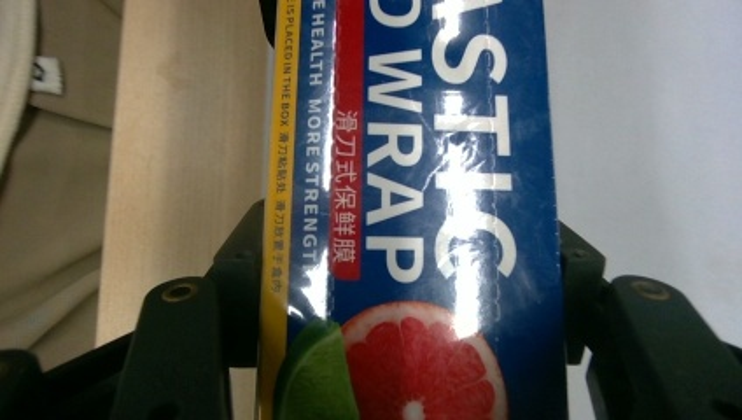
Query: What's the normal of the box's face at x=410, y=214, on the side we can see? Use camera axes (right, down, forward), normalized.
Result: (-0.03, -0.10, -0.99)
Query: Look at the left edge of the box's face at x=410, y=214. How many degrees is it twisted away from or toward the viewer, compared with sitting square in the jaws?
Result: 2 degrees away from the viewer
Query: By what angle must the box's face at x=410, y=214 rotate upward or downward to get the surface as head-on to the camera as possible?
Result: turn it 5 degrees downward
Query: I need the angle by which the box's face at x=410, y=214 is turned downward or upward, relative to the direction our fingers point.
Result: 23 degrees upward
